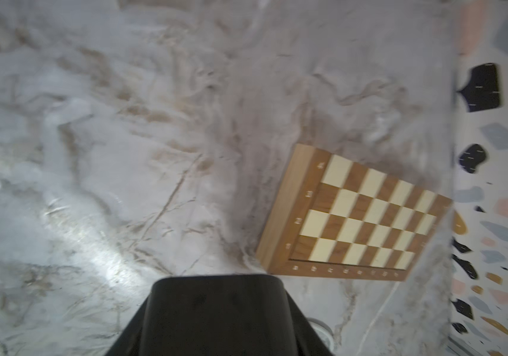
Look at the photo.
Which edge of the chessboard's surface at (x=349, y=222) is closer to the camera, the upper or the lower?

the upper edge

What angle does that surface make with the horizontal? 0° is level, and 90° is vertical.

0 deg

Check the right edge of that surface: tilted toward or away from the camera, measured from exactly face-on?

away from the camera

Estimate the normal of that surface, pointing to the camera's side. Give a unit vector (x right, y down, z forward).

x=0.44, y=0.29, z=-0.85

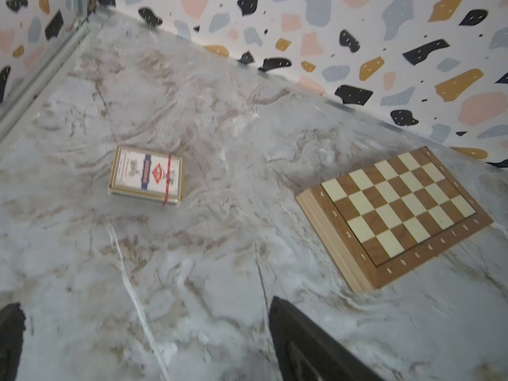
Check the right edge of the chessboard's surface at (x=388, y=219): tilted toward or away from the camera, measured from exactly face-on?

away from the camera

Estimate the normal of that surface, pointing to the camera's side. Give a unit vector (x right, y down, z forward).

x=0.48, y=-0.42, z=-0.77

